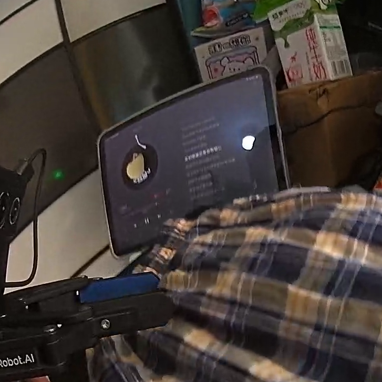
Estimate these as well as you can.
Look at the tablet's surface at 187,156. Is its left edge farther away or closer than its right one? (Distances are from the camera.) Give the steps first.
Normal (right, down, forward): (-0.47, -0.03, -0.88)
Result: farther away
